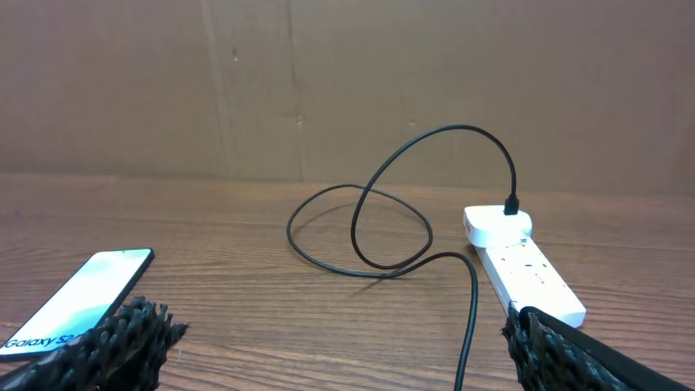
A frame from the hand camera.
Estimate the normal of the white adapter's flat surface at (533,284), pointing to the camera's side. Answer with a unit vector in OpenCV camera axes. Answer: (-0.05, -0.90, -0.43)
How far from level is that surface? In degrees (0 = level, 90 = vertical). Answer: 2 deg
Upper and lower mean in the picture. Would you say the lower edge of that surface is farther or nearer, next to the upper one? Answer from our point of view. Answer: Nearer
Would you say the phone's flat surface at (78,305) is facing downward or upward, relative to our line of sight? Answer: Up
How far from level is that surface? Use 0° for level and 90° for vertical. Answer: 1 deg
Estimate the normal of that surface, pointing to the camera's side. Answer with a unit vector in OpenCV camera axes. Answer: (-0.04, -0.90, -0.44)
